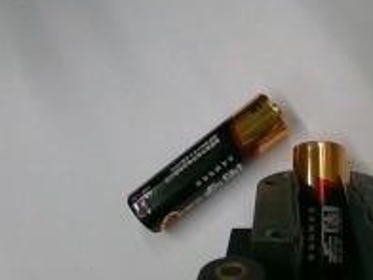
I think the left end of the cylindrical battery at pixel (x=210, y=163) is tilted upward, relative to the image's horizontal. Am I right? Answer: No
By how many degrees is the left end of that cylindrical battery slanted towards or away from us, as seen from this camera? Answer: 5 degrees away
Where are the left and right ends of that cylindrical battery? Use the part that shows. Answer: (x=138, y=218) and (x=280, y=110)
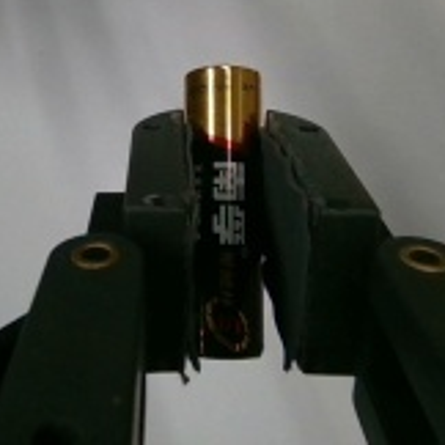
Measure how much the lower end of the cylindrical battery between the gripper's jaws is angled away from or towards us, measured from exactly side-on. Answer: 12 degrees towards
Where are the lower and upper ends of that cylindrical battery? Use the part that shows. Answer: (x=234, y=358) and (x=221, y=66)
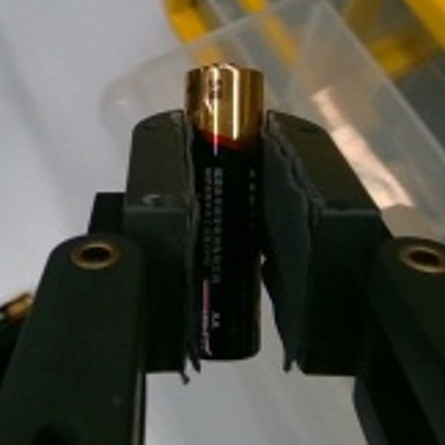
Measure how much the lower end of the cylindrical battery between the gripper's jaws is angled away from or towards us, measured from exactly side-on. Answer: 2 degrees towards
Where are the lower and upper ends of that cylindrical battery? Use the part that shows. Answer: (x=228, y=359) and (x=225, y=64)
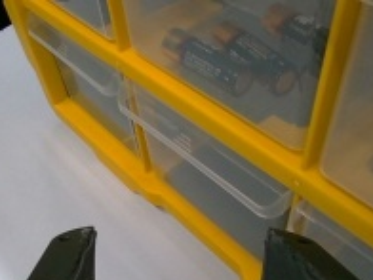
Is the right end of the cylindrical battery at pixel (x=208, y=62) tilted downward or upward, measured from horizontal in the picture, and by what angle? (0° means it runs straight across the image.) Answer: 29 degrees down
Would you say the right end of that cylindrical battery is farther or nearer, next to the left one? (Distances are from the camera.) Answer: Nearer
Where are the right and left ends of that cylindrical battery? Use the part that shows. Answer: (x=250, y=86) and (x=165, y=38)
